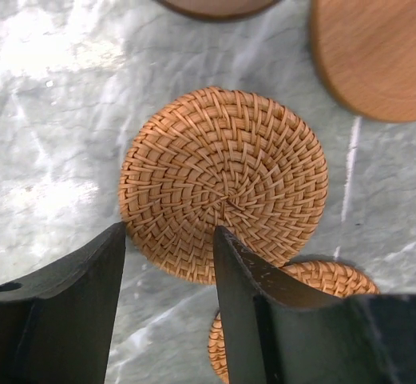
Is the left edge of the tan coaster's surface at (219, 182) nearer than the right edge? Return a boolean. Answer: true
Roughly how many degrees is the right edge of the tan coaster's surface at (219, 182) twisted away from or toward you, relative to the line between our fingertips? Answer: away by 4 degrees
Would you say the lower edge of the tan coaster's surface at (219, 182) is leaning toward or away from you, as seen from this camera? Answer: away
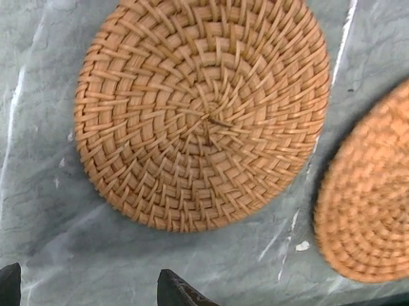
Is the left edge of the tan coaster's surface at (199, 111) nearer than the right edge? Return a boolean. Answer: true
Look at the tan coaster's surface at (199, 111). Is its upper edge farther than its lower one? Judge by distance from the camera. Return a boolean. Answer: false
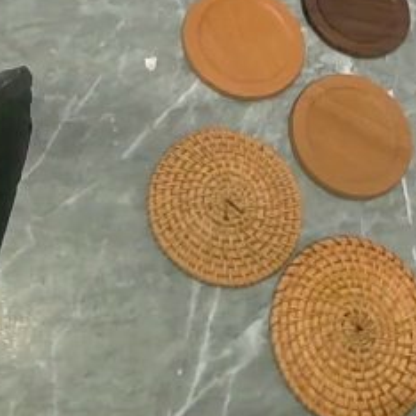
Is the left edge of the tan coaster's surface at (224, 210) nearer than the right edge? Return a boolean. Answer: true
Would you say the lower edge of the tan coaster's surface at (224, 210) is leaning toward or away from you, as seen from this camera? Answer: toward
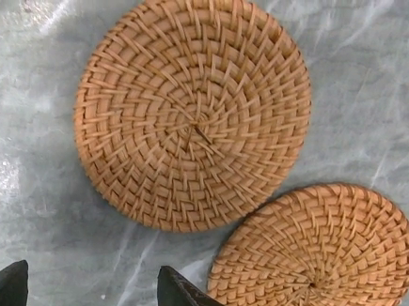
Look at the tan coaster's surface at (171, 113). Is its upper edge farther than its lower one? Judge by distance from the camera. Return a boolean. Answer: false
